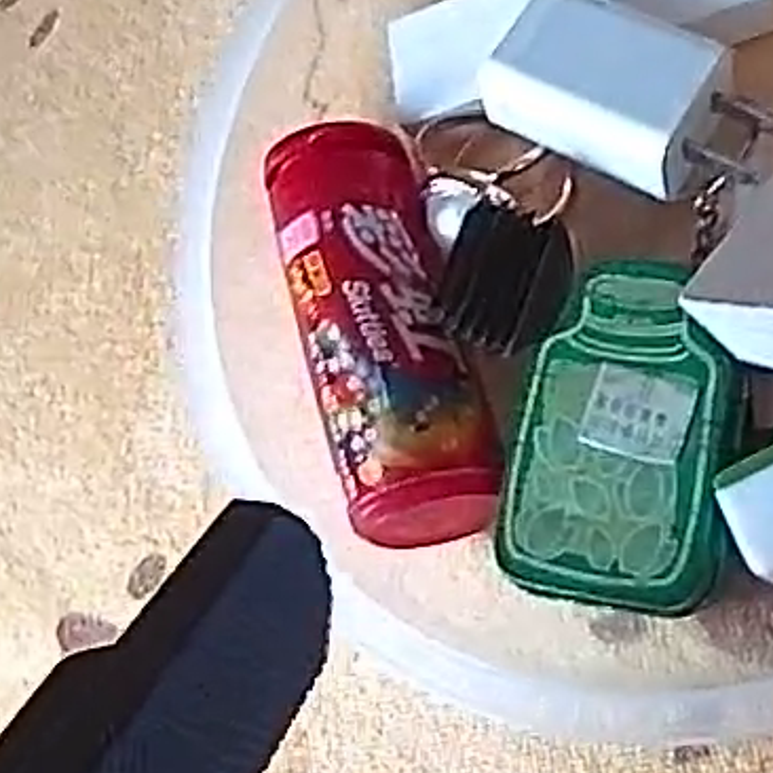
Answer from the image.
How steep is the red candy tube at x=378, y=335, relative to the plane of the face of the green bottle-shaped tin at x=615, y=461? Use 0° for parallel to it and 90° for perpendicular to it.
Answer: 4°
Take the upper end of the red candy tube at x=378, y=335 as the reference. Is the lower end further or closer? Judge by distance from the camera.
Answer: closer
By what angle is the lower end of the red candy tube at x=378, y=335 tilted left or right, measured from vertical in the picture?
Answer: right by 14°
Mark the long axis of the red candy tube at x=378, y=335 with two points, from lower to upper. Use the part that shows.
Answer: x=438, y=545 and x=329, y=121
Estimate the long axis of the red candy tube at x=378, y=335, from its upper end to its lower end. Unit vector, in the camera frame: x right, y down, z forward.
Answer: (0.22, 0.86, -0.46)
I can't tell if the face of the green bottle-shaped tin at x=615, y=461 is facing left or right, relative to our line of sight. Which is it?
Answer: left
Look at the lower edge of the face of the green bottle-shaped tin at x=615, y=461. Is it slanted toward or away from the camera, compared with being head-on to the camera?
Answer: toward
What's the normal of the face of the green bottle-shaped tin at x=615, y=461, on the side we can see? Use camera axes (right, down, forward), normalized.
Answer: (-0.51, -0.24, -0.83)
